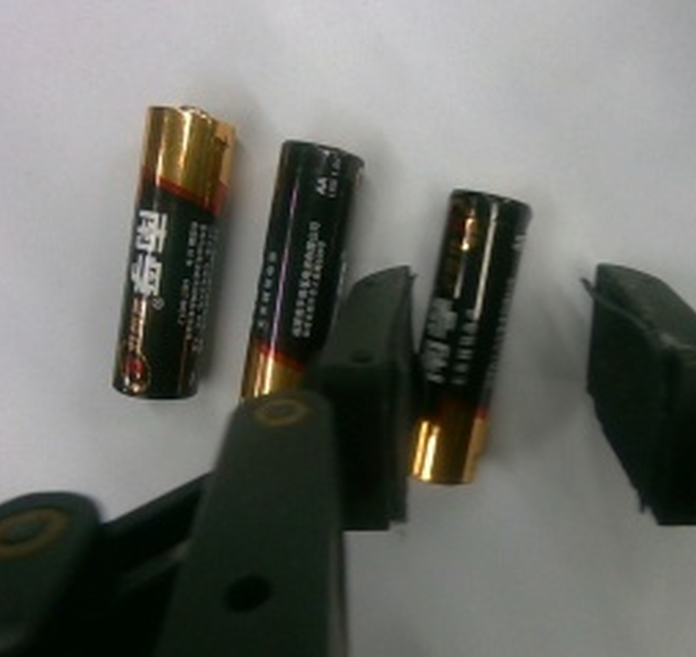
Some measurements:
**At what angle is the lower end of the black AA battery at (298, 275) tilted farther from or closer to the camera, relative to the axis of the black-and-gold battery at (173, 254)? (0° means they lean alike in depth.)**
3° farther from the camera.

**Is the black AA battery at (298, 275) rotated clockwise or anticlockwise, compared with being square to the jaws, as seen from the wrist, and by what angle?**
14° clockwise.

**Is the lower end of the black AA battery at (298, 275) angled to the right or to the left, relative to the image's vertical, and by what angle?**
12° to the left.

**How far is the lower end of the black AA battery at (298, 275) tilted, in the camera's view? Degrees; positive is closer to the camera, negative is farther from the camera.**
-6

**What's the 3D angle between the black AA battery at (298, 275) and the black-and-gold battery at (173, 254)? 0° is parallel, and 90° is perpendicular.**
3°.

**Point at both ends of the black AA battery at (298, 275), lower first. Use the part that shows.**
(270, 403) and (326, 146)

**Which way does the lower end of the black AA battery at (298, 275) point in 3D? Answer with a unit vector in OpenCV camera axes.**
(-0.22, 0.96, 0.17)

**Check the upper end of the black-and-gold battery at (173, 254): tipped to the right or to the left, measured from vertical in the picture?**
To the right.

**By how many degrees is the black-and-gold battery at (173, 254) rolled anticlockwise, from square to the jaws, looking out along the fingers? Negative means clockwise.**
-12

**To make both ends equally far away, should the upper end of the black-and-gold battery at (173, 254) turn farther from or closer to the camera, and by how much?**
Turn it 3° farther from the camera.

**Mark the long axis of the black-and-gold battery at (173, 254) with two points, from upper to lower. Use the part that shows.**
(198, 109) and (148, 396)

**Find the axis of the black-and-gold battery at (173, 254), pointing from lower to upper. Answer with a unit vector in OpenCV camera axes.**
(0.20, -0.97, -0.12)

